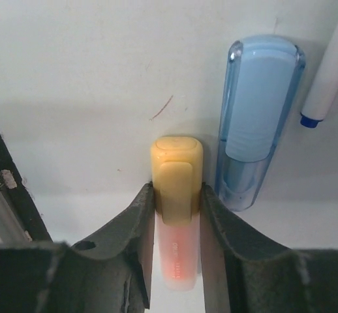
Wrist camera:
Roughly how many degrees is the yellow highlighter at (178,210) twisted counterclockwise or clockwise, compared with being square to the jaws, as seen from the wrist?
1° counterclockwise

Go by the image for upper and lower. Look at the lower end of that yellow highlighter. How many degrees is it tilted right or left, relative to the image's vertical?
1° right

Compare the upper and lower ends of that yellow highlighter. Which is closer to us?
the upper end

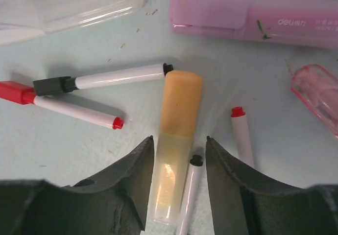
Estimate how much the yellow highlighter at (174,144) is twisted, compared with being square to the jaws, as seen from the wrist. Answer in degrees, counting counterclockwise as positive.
-9

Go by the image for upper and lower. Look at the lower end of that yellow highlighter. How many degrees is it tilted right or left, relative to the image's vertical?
8° left

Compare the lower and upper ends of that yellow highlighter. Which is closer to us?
the upper end

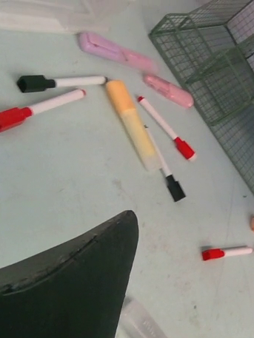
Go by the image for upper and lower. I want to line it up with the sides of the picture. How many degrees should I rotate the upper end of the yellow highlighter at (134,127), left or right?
turn it 26° right

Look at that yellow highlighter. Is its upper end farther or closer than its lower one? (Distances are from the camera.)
farther

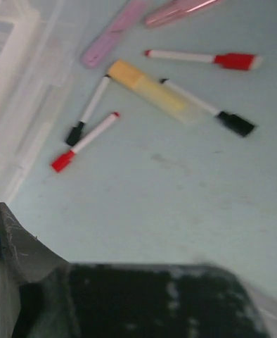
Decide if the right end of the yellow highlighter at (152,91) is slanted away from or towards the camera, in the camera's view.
towards the camera

